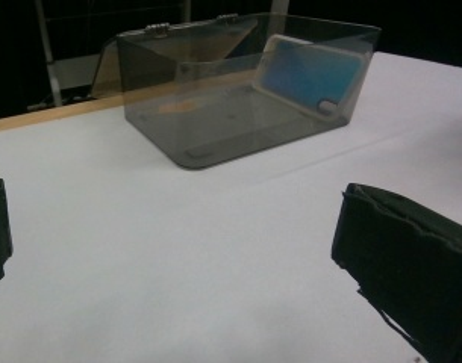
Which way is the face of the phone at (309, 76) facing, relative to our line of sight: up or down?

down

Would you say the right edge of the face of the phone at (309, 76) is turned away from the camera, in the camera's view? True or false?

true

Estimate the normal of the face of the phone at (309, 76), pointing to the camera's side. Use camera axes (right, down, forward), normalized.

x=0.59, y=0.51, z=-0.62

